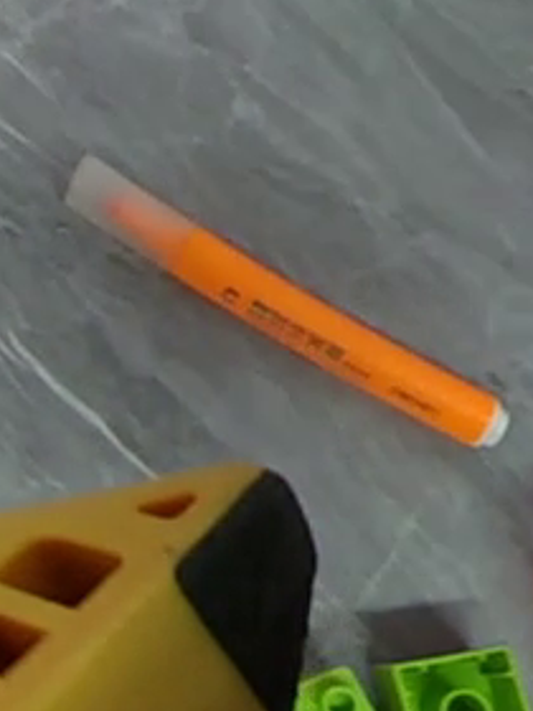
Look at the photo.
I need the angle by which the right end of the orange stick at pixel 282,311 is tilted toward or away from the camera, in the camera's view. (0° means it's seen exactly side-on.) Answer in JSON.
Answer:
{"direction": "away", "degrees": 3}
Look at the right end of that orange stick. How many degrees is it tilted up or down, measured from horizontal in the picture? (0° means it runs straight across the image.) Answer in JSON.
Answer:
{"direction": "down", "degrees": 31}
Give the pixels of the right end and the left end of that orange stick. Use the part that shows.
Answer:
504,433 and 74,172
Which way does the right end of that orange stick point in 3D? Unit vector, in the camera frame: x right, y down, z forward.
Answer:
[0.88, 0.48, 0.05]
